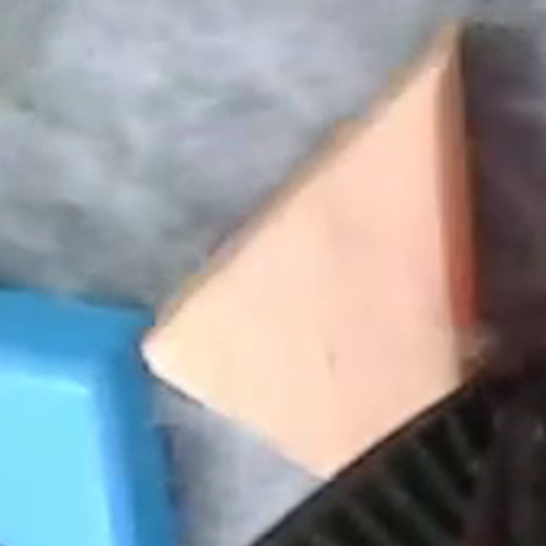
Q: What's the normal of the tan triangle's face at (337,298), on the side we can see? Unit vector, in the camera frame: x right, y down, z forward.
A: (-0.23, 0.52, -0.83)
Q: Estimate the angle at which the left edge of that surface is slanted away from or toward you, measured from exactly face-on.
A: away from me by 13 degrees
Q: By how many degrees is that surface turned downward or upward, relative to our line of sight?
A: downward by 33 degrees
